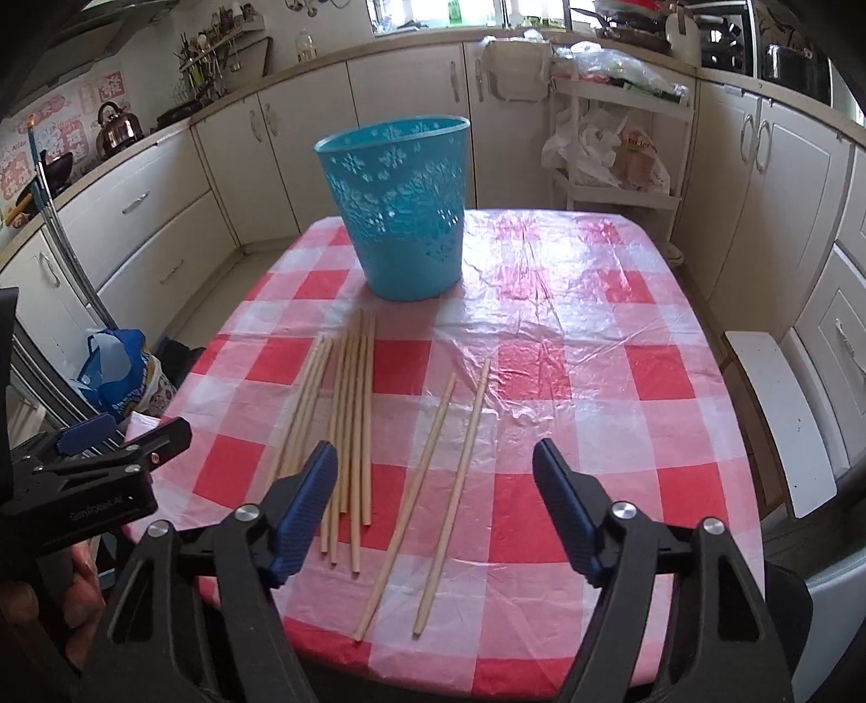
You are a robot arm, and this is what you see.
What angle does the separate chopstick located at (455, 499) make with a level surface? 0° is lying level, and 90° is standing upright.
1°
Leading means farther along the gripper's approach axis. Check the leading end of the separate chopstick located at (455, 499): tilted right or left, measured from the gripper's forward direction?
right
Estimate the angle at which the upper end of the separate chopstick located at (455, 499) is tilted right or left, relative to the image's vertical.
right by 14°
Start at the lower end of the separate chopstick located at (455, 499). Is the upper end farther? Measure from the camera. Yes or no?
yes
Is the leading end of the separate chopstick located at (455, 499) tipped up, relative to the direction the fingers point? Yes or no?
yes
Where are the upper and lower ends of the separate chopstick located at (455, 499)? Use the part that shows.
(488, 356) and (415, 636)
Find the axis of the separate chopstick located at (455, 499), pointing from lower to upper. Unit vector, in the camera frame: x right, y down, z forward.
(0.26, -0.70, 0.66)
